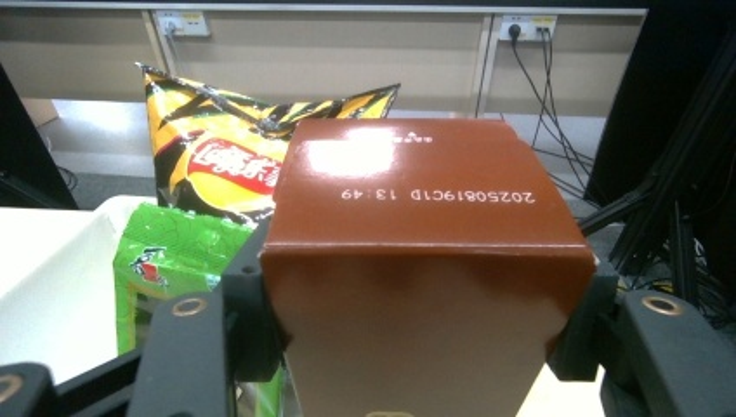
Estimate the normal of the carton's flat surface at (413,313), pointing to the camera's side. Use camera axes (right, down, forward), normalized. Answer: x=-0.01, y=0.59, z=-0.81
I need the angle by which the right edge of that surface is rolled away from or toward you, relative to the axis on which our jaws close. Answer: toward me by 1°
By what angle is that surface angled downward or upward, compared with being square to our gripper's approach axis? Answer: downward by 18°
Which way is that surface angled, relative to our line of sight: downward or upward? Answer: downward
